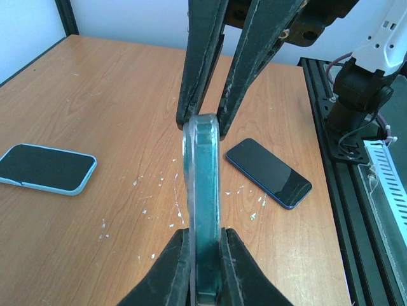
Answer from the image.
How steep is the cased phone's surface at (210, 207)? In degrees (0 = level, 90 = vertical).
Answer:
35°.
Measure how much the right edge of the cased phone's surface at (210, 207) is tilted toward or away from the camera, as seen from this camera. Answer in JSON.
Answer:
{"direction": "away", "degrees": 3}
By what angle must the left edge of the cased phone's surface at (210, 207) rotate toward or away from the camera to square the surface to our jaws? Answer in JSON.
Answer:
{"turn": "away", "degrees": 2}
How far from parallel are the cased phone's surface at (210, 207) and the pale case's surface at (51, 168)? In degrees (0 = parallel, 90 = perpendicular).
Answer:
34°.
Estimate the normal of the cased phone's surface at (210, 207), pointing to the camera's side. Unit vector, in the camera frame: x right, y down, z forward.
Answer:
x=0.03, y=-0.13, z=-0.99
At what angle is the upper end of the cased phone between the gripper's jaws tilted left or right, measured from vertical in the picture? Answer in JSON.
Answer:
{"direction": "left", "degrees": 1}
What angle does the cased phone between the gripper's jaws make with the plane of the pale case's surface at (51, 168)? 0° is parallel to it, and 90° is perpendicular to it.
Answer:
33°.
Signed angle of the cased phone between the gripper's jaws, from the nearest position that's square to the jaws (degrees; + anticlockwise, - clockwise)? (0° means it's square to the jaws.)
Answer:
1
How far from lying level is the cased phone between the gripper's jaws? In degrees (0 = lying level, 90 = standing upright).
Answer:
34°.
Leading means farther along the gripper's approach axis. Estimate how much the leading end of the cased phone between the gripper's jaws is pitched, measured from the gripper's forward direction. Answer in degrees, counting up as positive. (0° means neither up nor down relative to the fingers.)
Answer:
57
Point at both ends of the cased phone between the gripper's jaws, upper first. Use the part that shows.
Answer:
(202, 114) and (206, 305)
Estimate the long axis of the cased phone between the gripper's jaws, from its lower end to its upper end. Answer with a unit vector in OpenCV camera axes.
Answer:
x=-0.02, y=-0.99, z=0.14
